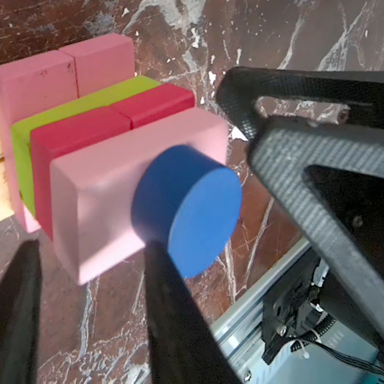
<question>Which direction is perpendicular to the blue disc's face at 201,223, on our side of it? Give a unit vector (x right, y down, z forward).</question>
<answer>(0.71, 0.44, -0.55)</answer>
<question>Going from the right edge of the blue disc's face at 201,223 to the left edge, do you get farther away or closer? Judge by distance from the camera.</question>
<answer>closer</answer>
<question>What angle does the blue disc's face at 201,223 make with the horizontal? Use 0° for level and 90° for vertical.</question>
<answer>1°</answer>
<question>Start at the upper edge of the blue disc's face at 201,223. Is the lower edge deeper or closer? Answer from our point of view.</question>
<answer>deeper</answer>
